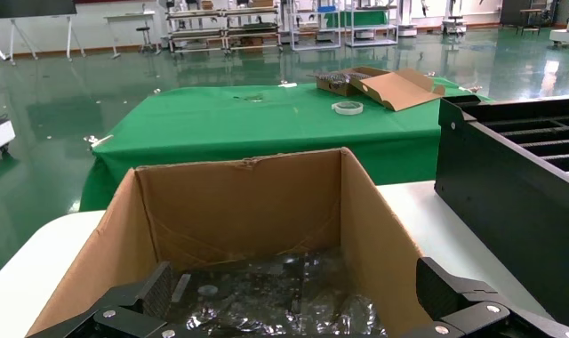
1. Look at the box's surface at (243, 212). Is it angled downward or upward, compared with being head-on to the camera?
down
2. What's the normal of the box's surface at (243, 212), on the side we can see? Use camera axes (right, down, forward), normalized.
(0.10, 0.48, -0.87)
